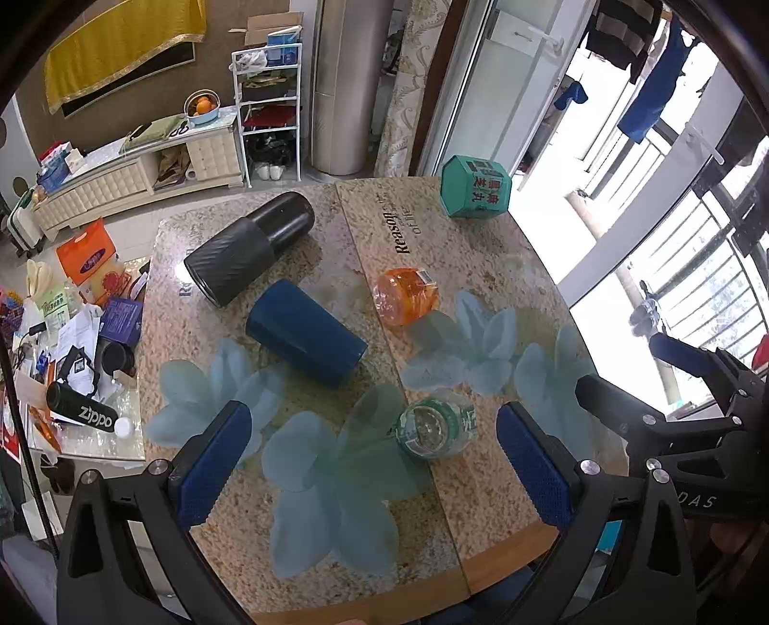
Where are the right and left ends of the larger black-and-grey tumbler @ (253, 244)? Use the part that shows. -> (310, 203) and (200, 290)
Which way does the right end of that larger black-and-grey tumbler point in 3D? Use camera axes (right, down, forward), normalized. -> [0.54, -0.66, 0.53]
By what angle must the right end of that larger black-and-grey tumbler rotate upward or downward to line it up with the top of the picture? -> Turn it down by 38°
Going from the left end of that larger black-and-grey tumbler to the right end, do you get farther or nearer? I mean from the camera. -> Farther
